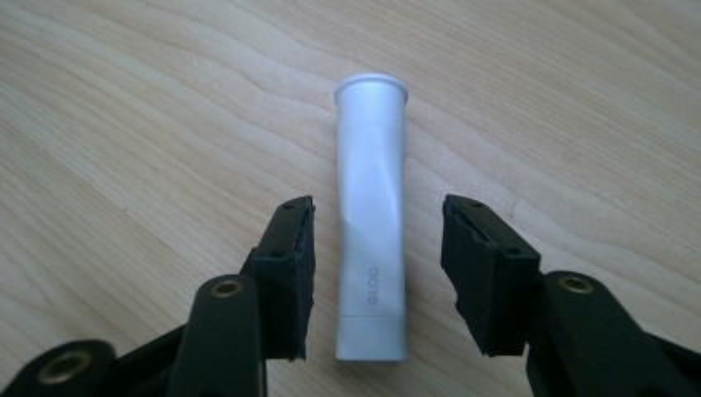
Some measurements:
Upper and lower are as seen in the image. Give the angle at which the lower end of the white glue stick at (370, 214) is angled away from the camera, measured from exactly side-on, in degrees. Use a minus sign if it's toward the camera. -16
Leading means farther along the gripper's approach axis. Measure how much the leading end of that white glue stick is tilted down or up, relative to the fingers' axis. 56° up
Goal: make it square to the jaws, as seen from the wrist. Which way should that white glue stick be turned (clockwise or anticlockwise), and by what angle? 0°
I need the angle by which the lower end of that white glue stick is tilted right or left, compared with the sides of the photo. 1° right
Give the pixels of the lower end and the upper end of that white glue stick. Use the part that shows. (373, 360) and (367, 73)
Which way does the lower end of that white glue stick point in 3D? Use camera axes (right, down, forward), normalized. (0.00, 0.96, -0.28)
